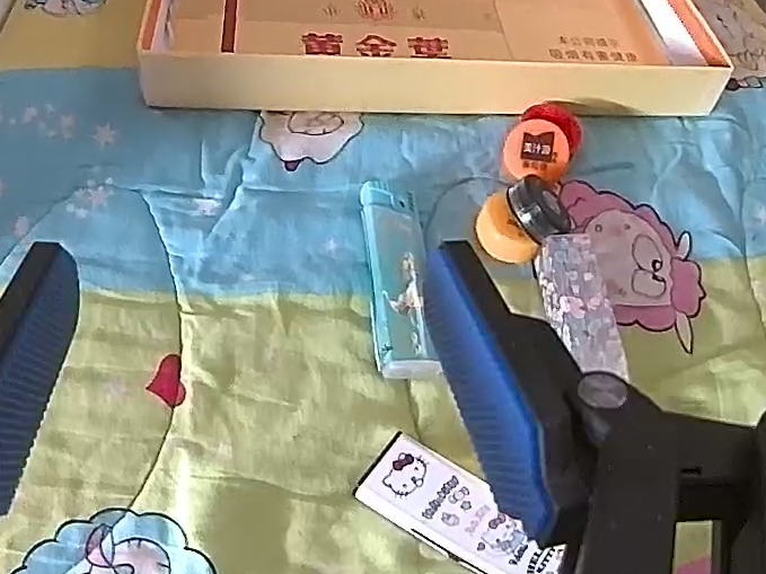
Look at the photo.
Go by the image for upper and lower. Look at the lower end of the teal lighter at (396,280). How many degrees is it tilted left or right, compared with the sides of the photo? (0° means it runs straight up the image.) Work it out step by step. Ends: lower (403,381); upper (387,178)
Result: 5 degrees right.
